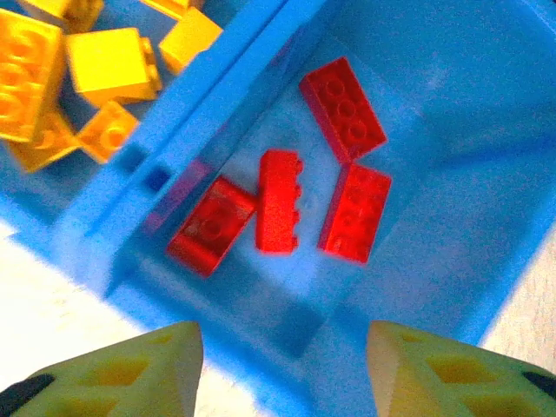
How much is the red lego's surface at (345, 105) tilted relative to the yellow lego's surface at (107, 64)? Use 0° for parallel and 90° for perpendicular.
7 degrees
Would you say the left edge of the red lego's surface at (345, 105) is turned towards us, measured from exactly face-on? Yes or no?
Yes
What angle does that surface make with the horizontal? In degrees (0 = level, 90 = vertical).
5 degrees
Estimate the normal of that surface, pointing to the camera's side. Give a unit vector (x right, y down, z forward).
(0.10, 0.03, -0.99)
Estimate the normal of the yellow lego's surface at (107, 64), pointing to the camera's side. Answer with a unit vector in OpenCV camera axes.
(0.22, 0.01, -0.98)
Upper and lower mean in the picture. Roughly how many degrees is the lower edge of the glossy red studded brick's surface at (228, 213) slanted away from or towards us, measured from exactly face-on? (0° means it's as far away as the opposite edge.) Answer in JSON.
{"direction": "none", "degrees": 0}
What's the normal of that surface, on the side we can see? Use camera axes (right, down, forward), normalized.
(0.15, -0.01, -0.99)
